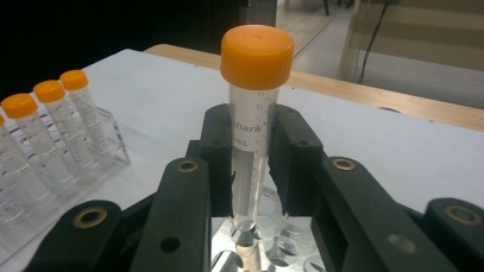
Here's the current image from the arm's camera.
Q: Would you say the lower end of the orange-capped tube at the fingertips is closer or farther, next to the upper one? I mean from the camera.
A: Farther
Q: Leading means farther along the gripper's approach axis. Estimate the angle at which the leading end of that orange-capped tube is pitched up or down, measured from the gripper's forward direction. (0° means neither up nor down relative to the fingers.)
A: 63° down
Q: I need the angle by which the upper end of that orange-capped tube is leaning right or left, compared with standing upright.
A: 2° right
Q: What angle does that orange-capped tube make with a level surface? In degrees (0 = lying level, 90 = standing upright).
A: 84°
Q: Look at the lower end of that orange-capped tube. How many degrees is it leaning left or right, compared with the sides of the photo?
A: 4° left
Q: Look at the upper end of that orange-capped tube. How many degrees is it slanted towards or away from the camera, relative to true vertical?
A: 6° towards
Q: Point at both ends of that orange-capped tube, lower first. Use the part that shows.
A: <243, 231> and <259, 25>
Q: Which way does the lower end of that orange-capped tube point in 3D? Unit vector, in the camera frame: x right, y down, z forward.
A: x=-0.03, y=0.69, z=0.72
